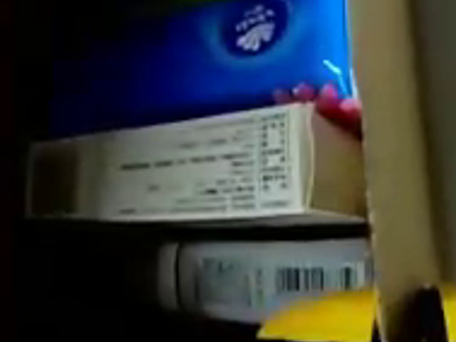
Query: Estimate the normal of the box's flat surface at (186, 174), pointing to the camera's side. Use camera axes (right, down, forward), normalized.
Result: (-0.55, -0.15, -0.82)
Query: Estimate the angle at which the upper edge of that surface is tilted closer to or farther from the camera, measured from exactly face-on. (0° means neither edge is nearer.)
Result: Farther from the camera by 11°
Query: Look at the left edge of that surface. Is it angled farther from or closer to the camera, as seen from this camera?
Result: Farther from the camera
